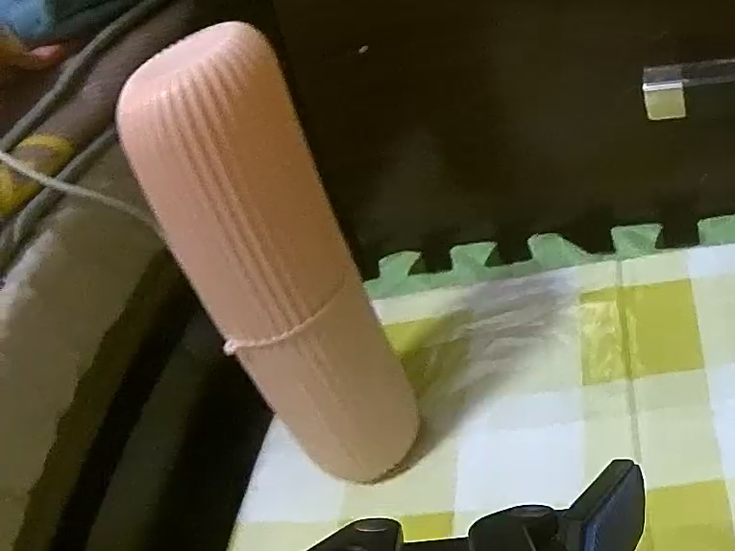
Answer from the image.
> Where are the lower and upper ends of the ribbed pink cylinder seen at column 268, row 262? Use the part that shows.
column 381, row 475 and column 185, row 38
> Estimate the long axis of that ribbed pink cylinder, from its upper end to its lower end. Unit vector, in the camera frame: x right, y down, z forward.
[0.33, 0.77, 0.55]
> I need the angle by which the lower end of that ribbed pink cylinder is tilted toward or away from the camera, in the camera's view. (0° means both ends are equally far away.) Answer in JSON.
{"direction": "away", "degrees": 32}
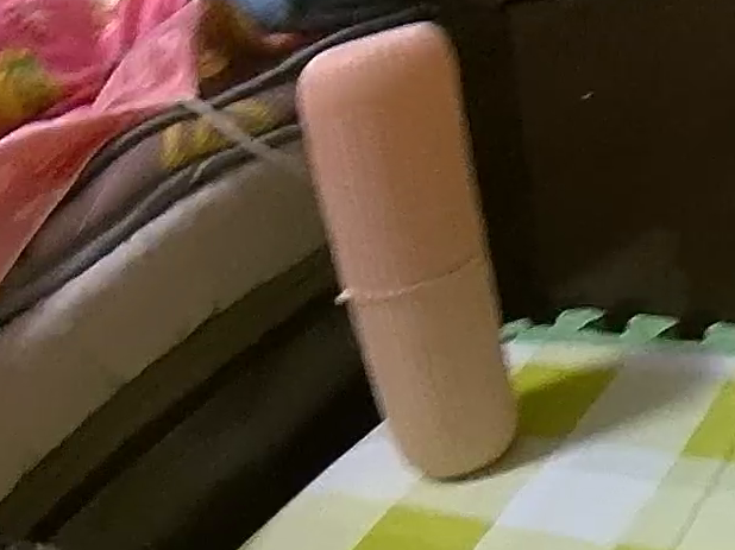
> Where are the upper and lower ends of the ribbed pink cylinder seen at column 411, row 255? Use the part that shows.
column 368, row 35 and column 470, row 475
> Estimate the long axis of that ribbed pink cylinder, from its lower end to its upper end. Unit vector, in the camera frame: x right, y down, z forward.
[-0.28, -0.91, -0.32]
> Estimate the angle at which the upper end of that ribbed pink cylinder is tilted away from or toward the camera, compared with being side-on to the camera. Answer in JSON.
{"direction": "toward", "degrees": 19}
